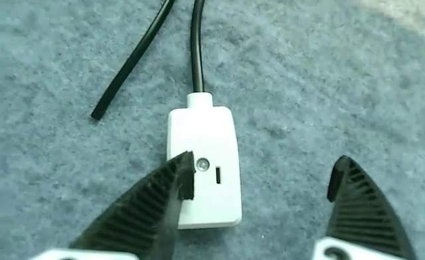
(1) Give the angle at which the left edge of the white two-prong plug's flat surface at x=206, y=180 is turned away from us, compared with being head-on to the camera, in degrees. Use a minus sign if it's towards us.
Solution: 0
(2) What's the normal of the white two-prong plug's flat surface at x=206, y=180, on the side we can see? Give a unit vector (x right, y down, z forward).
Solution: (0.01, -0.19, -0.98)
